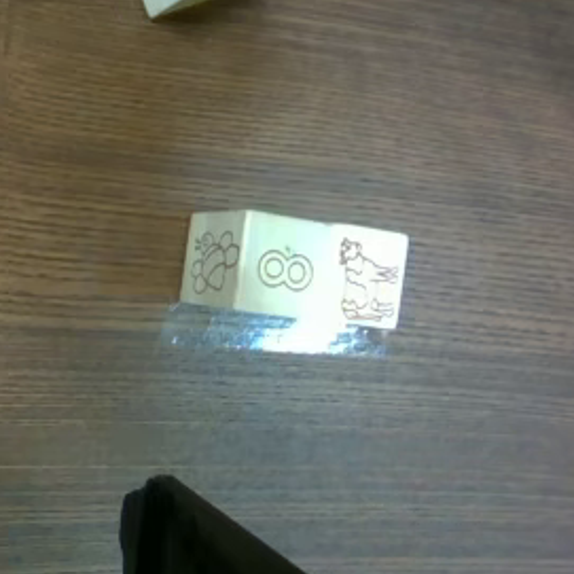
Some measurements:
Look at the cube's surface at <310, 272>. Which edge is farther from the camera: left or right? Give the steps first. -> Normal (right, down, forward): [0.62, 0.06, -0.79]
Result: Right
